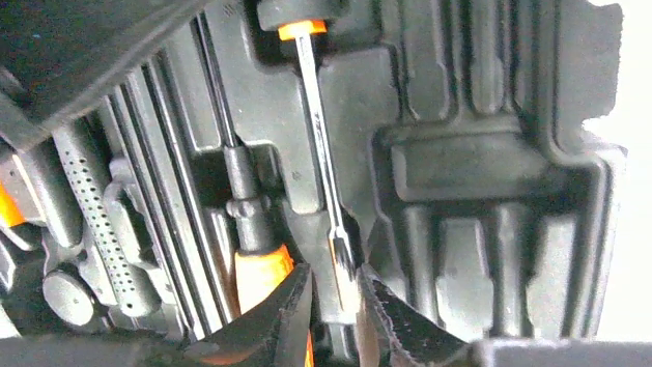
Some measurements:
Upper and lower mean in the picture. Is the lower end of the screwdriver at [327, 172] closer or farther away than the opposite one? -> Farther away
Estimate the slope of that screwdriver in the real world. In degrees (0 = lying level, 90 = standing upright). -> 2 deg
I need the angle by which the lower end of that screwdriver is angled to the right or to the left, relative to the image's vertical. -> 11 deg right
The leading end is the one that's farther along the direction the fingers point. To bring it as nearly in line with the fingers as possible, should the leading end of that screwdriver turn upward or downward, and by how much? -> Turn it 63 deg down
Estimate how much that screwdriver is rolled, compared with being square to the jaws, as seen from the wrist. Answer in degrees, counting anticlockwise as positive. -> 11
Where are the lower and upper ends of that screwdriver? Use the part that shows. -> [354, 312] and [299, 21]
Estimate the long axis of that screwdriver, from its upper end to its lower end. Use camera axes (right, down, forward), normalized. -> (0.18, 0.94, 0.30)
